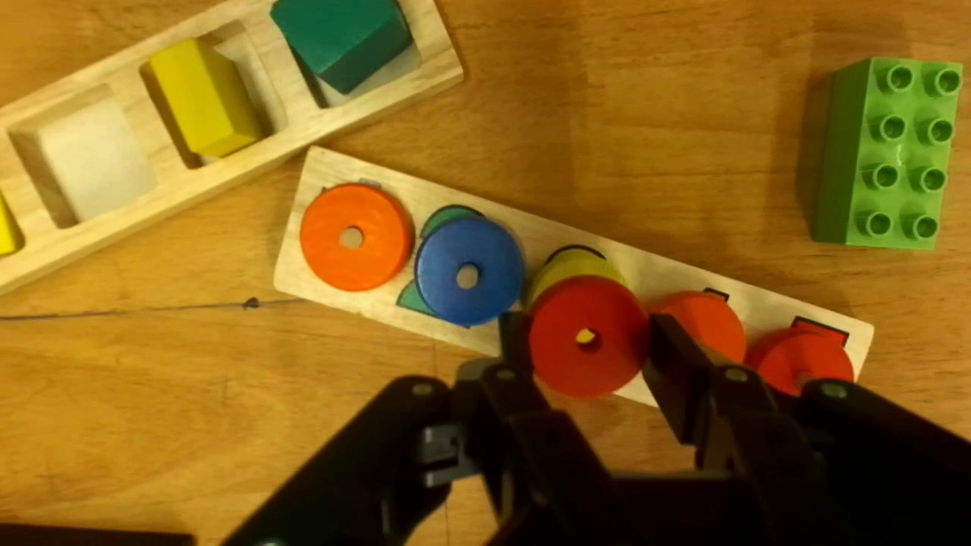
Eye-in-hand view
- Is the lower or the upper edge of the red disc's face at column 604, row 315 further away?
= lower
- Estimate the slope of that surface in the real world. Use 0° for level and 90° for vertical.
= 3 degrees
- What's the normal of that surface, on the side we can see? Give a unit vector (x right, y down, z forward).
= [0.06, 0.13, -0.99]
